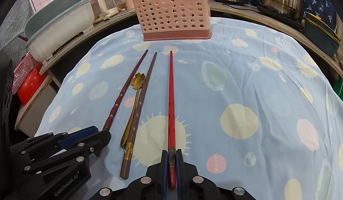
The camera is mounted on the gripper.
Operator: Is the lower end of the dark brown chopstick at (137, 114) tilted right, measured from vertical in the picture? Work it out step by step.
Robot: Ends: lower (123, 179); upper (156, 52)
Result: No
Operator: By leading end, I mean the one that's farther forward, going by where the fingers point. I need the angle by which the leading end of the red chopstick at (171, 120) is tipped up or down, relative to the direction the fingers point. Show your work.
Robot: Ends: upper (171, 50); lower (171, 189)
Axis, lower to upper (right, down, forward): x=0.00, y=-0.72, z=0.70
Fingers: x=0.01, y=-0.09, z=1.00
Result: Up by 40 degrees
